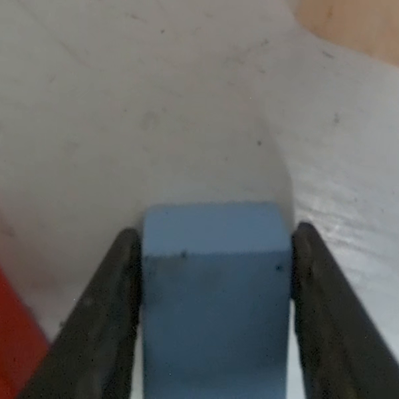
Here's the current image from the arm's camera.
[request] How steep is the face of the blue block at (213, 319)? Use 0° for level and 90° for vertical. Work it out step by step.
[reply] Normal (right, down, forward): (0.05, 0.48, -0.87)
Up: (0.03, 0.56, -0.83)
Result: 5 deg
